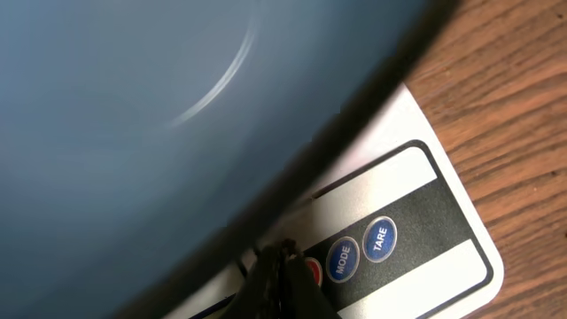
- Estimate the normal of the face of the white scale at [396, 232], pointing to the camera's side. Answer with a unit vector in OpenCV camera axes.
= x=-0.01, y=-0.02, z=-1.00
